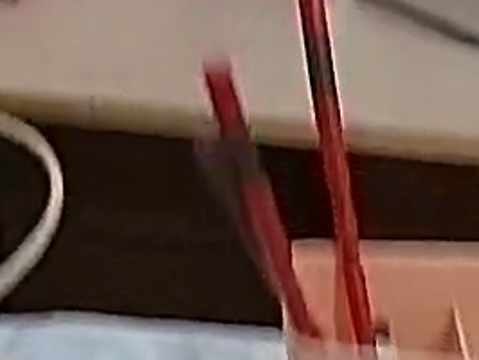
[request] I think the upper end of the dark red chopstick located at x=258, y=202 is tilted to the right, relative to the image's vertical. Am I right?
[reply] no
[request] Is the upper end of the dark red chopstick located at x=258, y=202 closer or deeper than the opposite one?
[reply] closer
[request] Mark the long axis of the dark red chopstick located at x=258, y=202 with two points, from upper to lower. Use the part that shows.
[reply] x=212, y=61 and x=306, y=343
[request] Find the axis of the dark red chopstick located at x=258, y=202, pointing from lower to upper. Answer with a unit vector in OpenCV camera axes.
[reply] x=-0.27, y=-0.78, z=-0.56
